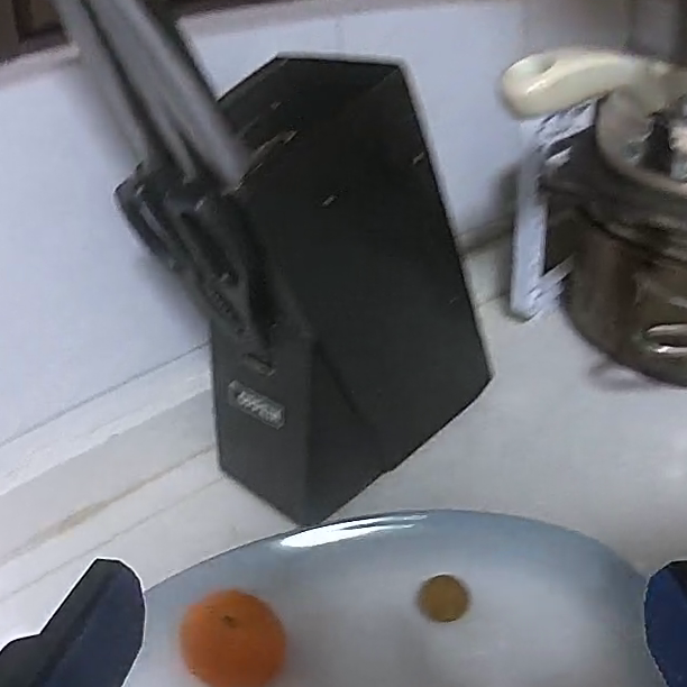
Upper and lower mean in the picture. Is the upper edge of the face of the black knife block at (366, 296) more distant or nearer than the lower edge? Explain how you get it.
Normal (right, down, forward): [0.70, 0.35, -0.63]
Result: nearer
